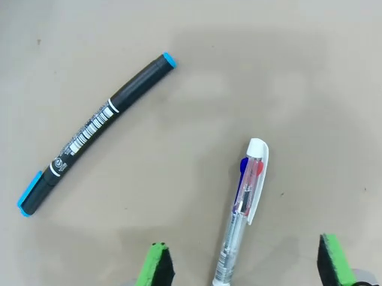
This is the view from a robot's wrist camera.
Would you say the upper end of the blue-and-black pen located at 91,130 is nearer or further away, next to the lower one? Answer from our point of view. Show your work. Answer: Ends: upper 172,58; lower 22,213
Axis, lower to upper (right, down, forward): x=0.77, y=-0.61, z=-0.18
Result: nearer
